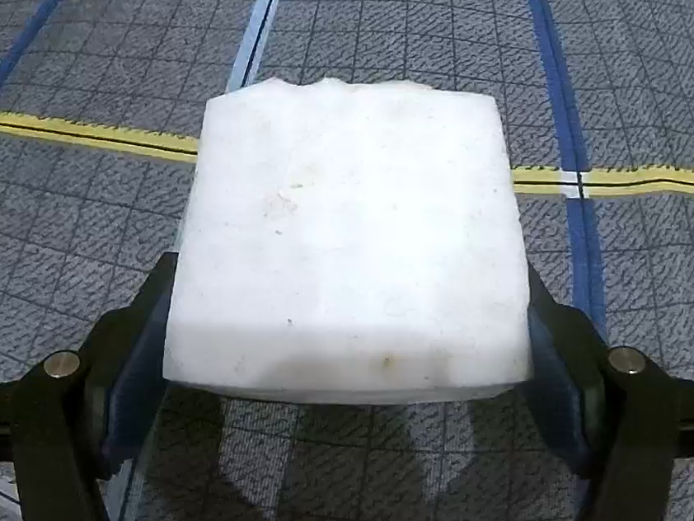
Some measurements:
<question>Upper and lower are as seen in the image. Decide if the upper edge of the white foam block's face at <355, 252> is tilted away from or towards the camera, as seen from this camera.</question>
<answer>Away</answer>
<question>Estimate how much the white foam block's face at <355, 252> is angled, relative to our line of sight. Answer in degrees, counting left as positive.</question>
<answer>-2</answer>
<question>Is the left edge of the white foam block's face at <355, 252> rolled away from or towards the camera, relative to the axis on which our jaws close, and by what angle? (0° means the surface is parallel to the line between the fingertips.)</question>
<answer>0 degrees</answer>
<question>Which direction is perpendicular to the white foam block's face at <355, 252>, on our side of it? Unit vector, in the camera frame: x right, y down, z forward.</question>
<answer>x=0.02, y=-0.36, z=-0.93</answer>
